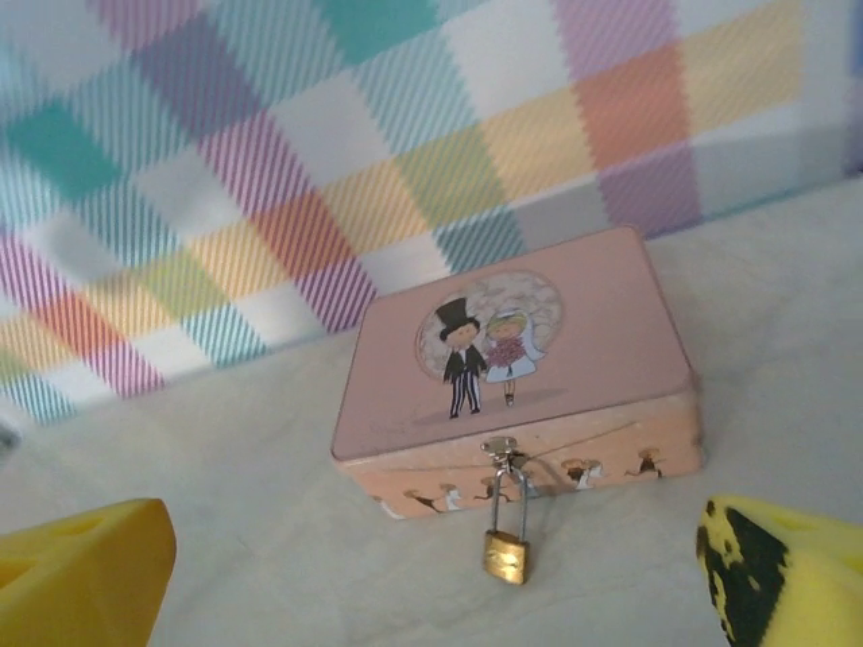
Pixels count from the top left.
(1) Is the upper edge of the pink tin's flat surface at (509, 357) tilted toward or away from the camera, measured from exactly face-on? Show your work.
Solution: Normal (right, down, forward): x=-0.40, y=-0.69, z=-0.60
Result: Away.
